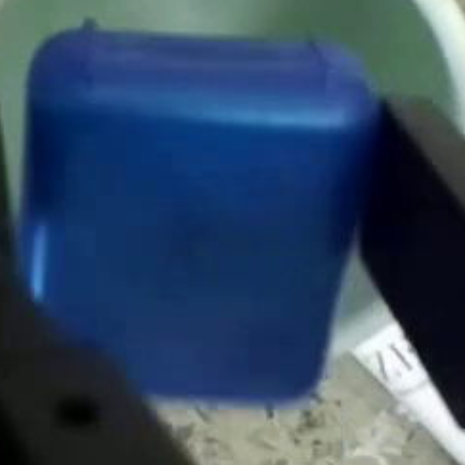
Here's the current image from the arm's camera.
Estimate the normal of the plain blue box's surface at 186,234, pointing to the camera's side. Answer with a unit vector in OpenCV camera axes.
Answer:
(0.13, 0.50, -0.86)
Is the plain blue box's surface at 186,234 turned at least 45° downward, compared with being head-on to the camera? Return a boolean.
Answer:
false
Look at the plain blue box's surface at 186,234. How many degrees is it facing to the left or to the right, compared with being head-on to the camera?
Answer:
7° right
